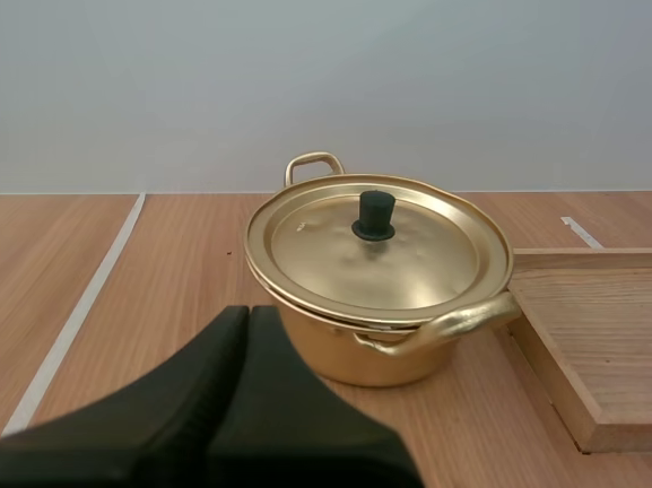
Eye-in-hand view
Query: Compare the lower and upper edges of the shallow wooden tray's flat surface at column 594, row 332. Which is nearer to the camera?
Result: lower
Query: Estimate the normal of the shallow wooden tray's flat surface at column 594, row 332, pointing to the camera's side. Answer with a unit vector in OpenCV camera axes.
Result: [0.04, -0.83, -0.56]
